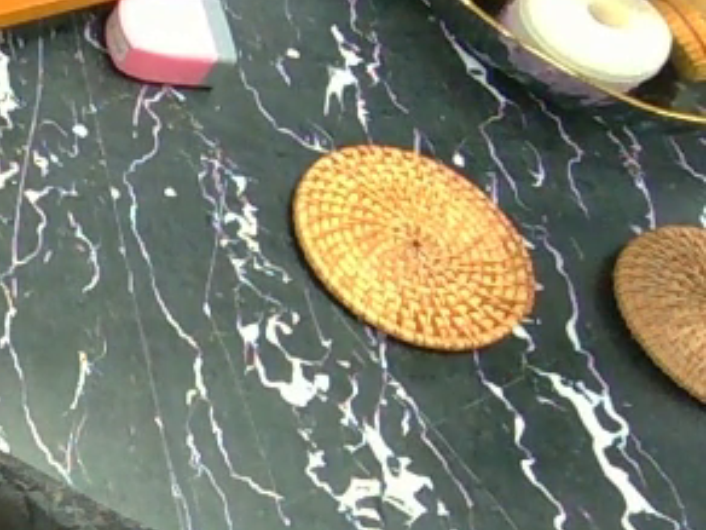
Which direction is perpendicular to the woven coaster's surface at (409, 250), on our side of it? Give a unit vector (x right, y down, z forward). (0.55, -0.51, -0.66)
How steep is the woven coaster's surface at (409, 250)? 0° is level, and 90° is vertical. 0 degrees
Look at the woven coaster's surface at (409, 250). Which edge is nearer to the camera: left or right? Left
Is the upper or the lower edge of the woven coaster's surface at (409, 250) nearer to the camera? Lower
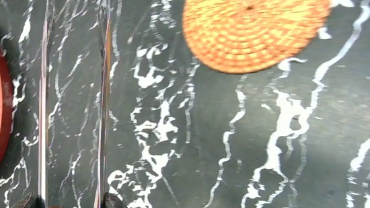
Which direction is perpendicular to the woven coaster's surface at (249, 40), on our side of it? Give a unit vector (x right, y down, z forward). (-0.28, -0.09, -0.96)
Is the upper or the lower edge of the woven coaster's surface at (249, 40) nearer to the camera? Lower
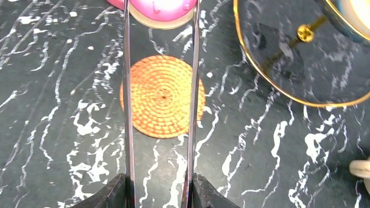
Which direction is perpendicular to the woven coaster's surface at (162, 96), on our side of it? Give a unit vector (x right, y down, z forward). (0.21, -0.26, -0.94)
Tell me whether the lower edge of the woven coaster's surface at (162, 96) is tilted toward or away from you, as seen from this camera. Toward
